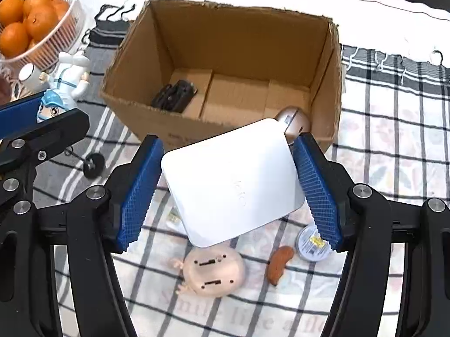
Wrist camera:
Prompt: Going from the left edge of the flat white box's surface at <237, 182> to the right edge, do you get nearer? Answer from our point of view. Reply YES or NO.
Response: NO

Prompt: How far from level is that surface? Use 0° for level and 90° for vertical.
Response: 26°

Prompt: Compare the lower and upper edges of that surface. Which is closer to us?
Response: upper

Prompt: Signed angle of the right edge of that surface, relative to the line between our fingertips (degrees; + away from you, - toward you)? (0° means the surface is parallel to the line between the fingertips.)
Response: 7

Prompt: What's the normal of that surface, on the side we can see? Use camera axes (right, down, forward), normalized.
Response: x=0.12, y=0.14, z=-0.98

